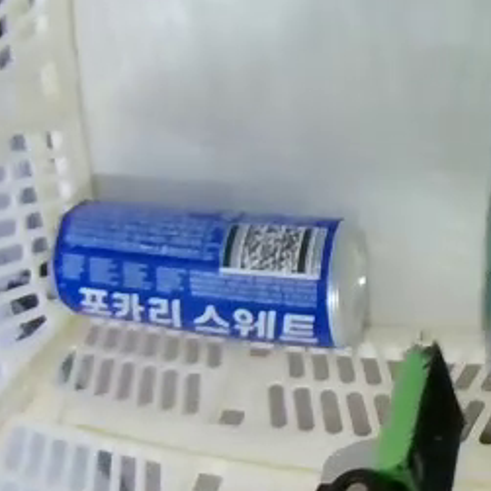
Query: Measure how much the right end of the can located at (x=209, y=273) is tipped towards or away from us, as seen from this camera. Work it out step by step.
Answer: Ends: right (x=367, y=288); left (x=53, y=251)
Axis, left to right (right, down, forward): [0.93, 0.08, -0.36]
Result: Towards us by 25 degrees
